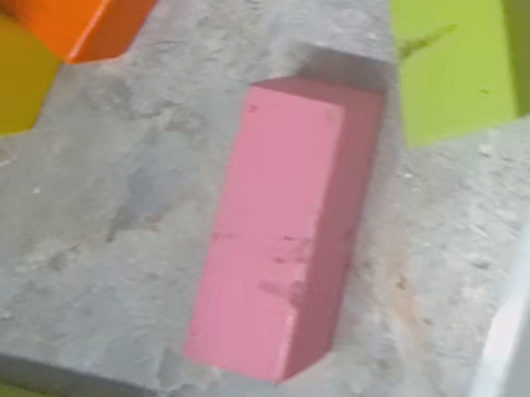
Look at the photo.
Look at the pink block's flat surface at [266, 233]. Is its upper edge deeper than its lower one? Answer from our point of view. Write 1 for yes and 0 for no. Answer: 0
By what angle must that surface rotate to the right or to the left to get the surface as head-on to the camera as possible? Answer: Turn it 42 deg right
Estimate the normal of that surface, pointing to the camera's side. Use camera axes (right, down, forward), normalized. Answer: (-0.66, 0.16, -0.73)
